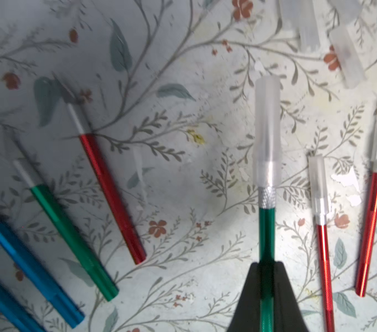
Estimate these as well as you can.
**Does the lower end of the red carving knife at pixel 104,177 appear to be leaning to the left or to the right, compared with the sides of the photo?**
To the right.

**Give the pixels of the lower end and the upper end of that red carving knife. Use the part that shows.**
141,261 and 59,74

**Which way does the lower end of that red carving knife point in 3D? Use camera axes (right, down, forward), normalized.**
[0.36, 0.93, -0.04]

